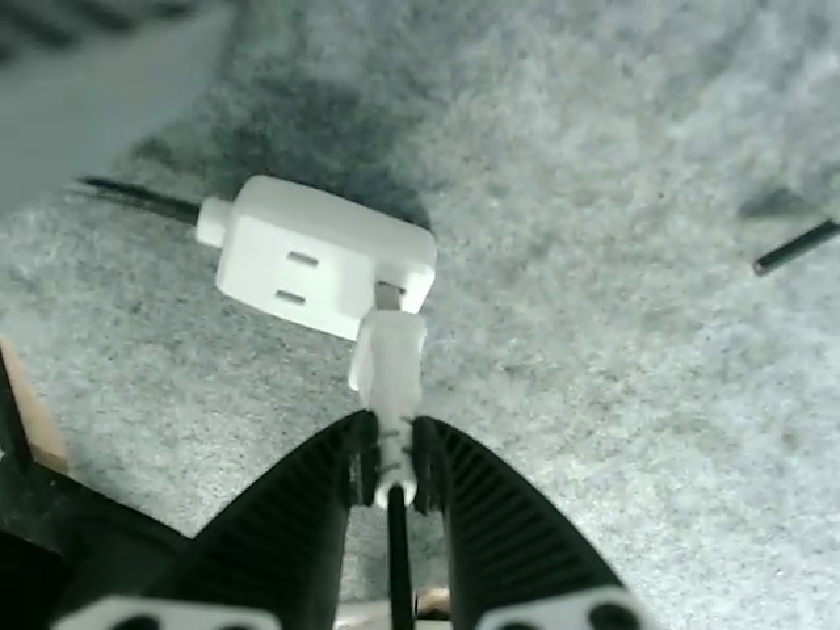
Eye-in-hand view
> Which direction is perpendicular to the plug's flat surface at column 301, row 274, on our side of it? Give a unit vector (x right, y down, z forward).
(-0.03, 0.59, -0.81)
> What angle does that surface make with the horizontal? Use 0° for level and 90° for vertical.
1 degree
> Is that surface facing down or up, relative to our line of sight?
down
